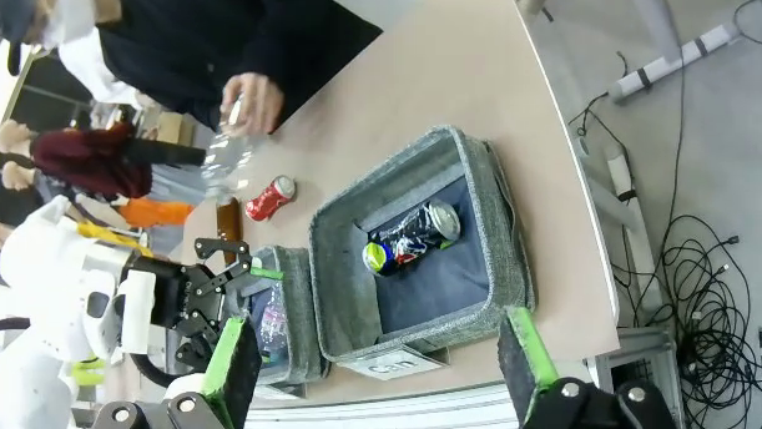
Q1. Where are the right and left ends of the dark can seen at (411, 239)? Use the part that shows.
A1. (456, 212) and (365, 265)

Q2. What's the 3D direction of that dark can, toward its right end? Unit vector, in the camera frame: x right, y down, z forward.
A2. x=0.71, y=-0.46, z=-0.53

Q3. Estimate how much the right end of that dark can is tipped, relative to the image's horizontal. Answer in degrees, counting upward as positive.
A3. 30

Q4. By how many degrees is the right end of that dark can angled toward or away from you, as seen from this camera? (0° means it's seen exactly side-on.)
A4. 31 degrees toward.

